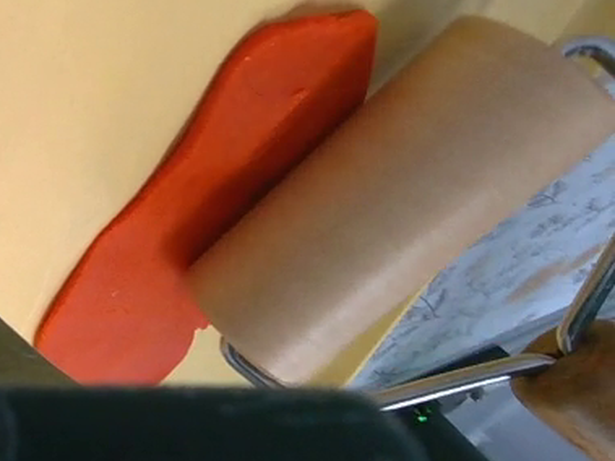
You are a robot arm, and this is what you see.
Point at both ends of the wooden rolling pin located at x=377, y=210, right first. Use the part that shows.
x=557, y=51 and x=230, y=342

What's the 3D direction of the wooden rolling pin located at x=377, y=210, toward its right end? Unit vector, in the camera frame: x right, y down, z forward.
[0.70, -0.72, -0.02]

